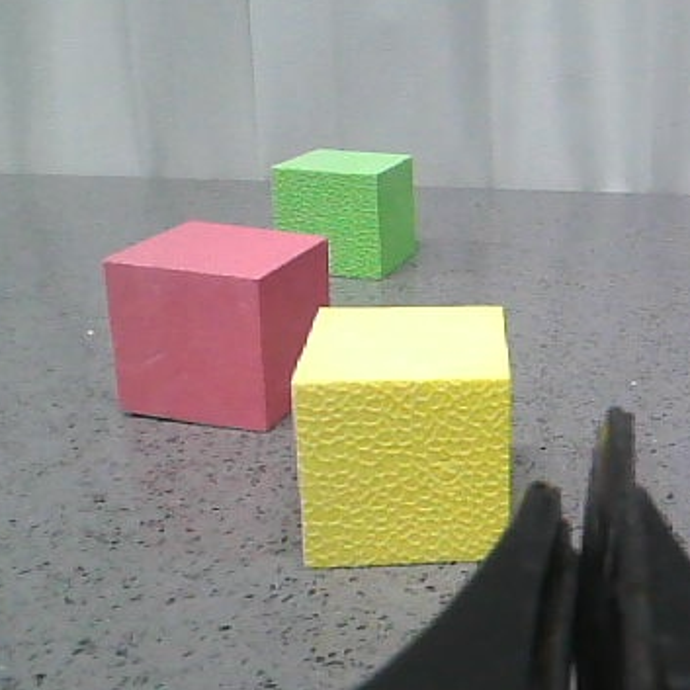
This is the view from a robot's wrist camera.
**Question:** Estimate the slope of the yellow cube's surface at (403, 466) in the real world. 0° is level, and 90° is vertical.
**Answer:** 89°

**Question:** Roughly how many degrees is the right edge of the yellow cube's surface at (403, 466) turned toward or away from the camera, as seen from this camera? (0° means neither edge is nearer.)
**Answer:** toward by 3°

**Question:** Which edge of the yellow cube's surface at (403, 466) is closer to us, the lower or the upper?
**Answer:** upper

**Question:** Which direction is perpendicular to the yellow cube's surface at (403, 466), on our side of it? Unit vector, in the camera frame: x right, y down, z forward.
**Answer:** (-0.10, 0.35, -0.93)

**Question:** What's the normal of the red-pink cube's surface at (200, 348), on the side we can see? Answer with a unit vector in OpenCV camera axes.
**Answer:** (-0.39, 0.35, -0.85)

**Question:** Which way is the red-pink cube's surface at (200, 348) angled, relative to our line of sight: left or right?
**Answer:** left

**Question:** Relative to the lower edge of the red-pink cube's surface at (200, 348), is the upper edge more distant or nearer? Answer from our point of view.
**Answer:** nearer

